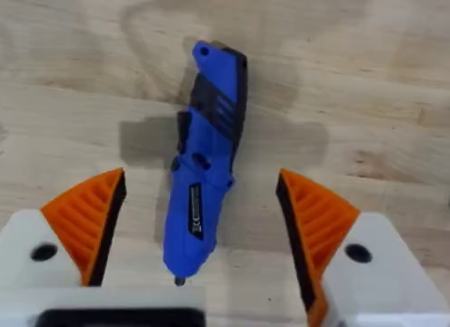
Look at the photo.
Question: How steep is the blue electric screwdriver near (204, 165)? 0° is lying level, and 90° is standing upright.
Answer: 3°

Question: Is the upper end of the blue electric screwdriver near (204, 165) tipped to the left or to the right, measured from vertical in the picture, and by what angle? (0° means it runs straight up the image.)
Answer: 13° to the right

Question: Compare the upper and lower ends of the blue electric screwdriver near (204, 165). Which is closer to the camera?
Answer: the upper end

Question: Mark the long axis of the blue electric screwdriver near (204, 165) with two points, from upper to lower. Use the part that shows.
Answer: (231, 47) and (176, 285)

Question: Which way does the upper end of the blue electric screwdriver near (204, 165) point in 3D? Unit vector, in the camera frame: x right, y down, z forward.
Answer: [0.23, -0.95, -0.22]

